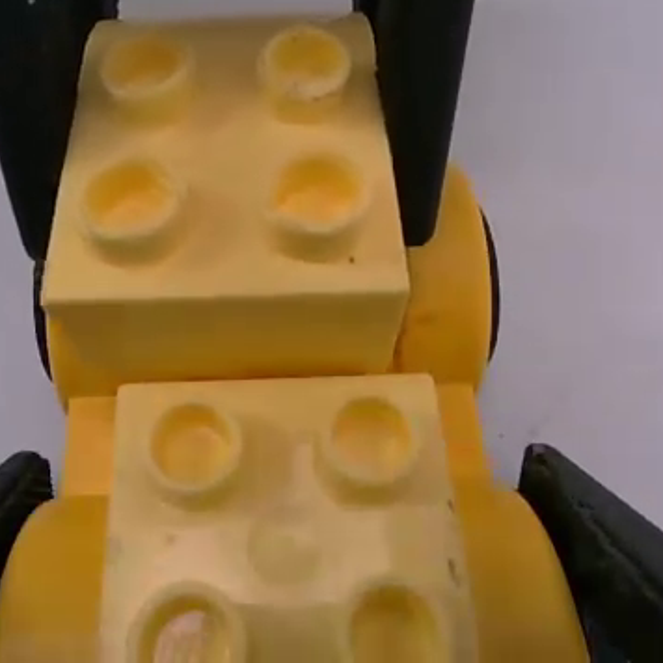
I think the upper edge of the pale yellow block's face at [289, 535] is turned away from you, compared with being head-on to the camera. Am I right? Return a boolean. True
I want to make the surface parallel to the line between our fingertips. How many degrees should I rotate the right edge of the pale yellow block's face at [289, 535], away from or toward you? Turn it toward me by 1 deg.
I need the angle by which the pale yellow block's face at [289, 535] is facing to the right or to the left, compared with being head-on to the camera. Right by 2 deg.
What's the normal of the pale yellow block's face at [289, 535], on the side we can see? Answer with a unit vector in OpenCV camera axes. (0.07, -0.44, -0.89)
